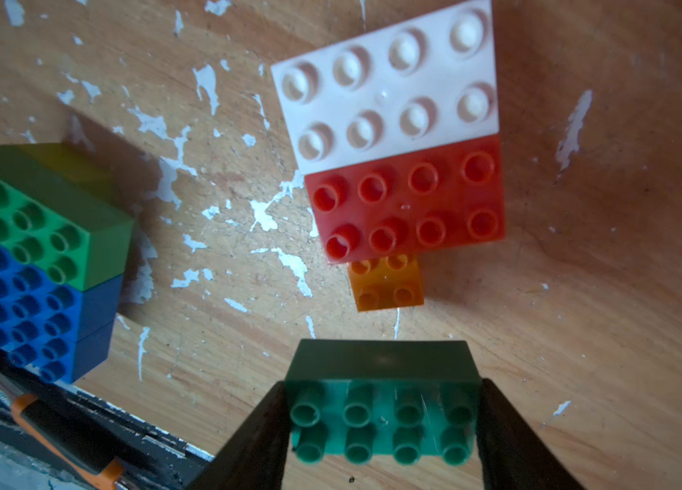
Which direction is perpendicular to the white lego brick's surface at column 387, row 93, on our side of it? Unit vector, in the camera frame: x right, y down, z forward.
(-0.26, 0.34, -0.90)
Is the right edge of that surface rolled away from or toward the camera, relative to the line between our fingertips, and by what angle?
6 degrees toward the camera
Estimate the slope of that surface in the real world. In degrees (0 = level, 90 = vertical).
1 degree
